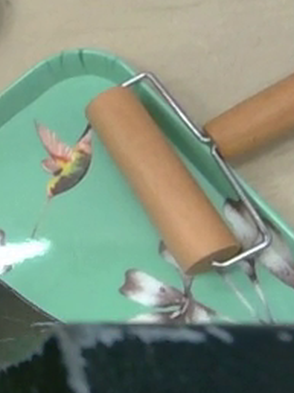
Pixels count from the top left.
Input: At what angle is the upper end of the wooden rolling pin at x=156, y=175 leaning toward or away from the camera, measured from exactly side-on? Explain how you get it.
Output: Ends: upper x=102, y=93; lower x=215, y=265
Axis, lower to upper (right, down, forward): [-0.47, -0.82, 0.33]
Result: Away from the camera by 21°
